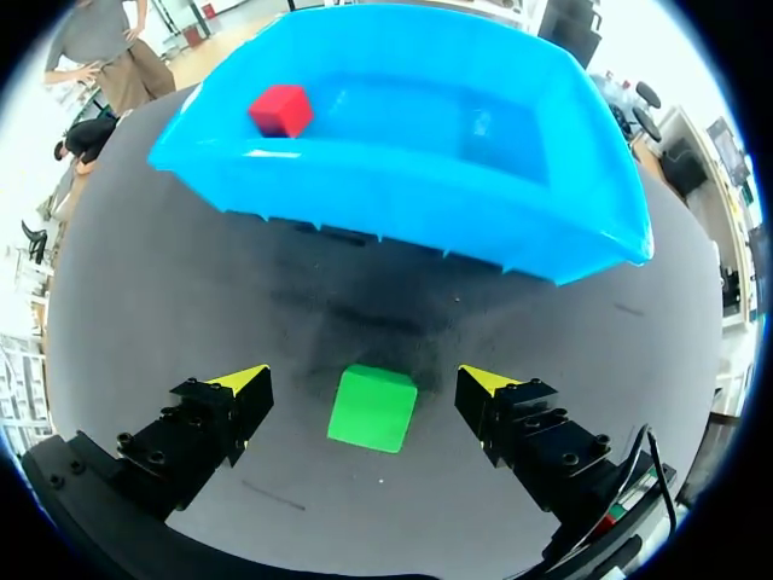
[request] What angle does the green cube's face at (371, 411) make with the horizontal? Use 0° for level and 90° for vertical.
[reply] 2 degrees
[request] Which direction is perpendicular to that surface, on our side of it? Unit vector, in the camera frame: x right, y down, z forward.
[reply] x=0.03, y=-0.16, z=-0.99
